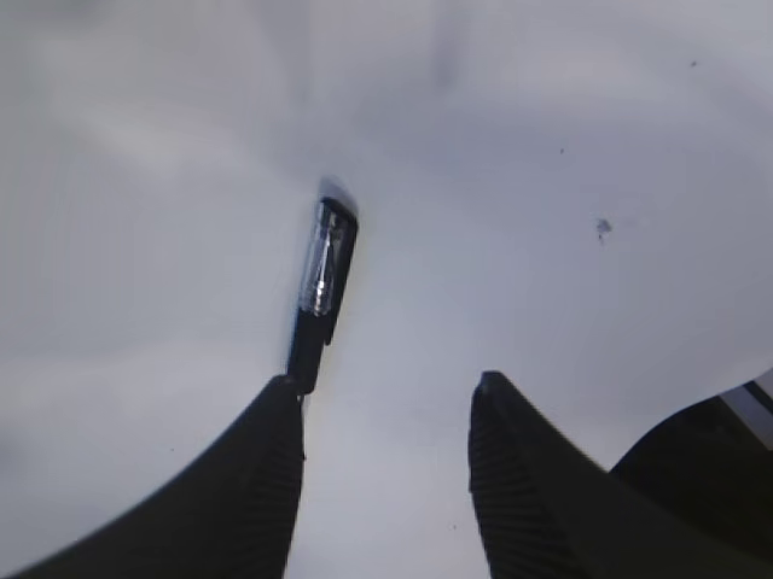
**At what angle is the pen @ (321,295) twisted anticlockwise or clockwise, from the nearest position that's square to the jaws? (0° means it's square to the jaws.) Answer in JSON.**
{"direction": "clockwise", "degrees": 15}

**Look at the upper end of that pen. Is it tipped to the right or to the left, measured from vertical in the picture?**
Right

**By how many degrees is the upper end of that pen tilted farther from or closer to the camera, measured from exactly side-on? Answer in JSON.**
{"direction": "closer", "degrees": 23}

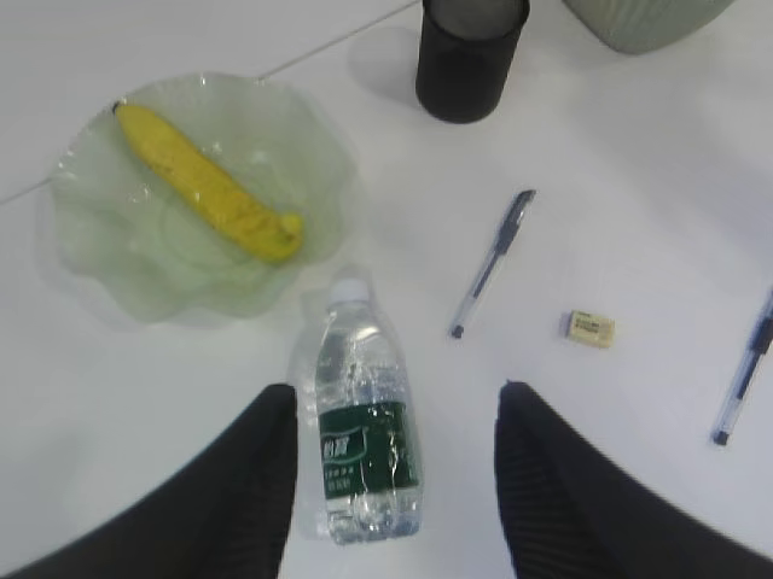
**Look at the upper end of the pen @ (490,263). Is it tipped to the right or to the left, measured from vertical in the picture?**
Right

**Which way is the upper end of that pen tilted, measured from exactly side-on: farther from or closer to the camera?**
Farther

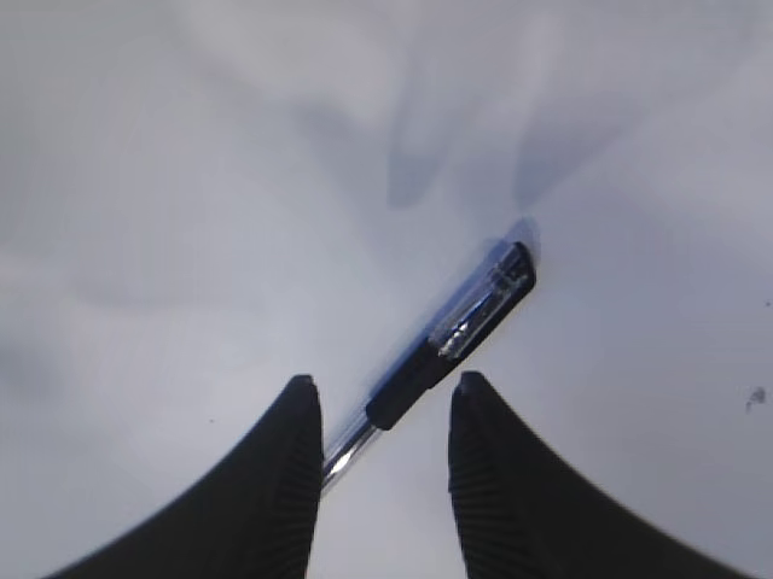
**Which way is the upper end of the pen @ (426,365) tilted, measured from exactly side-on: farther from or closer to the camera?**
Closer

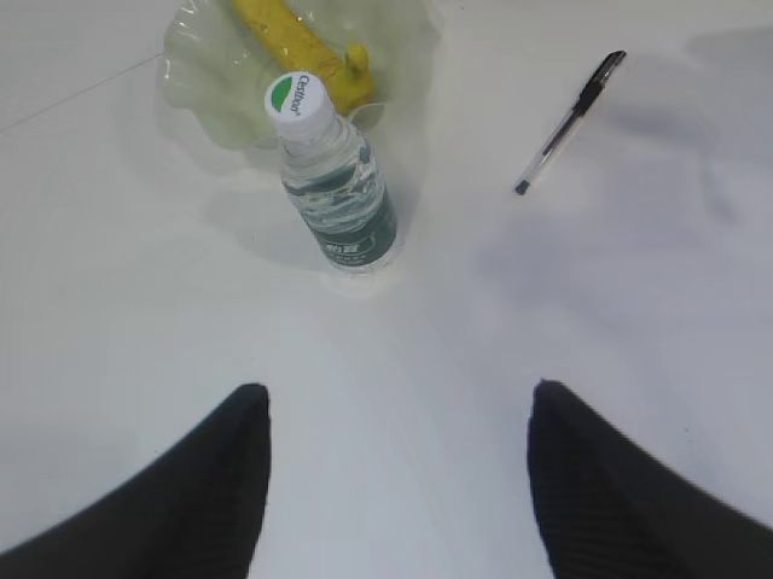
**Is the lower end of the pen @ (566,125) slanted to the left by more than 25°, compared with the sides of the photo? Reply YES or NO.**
YES

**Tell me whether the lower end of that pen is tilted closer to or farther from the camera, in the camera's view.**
Closer

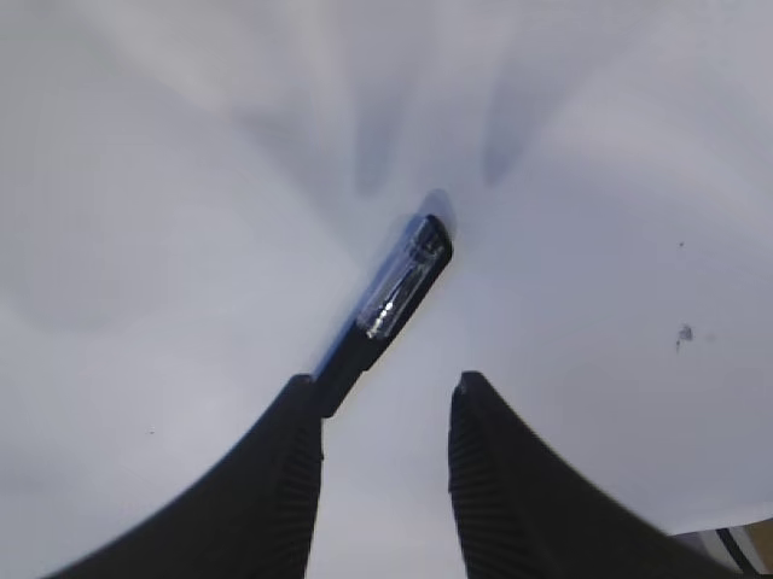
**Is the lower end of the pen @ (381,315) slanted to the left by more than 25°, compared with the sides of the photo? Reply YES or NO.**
YES

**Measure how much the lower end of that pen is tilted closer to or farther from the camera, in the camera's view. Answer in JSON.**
{"direction": "farther", "degrees": 21}

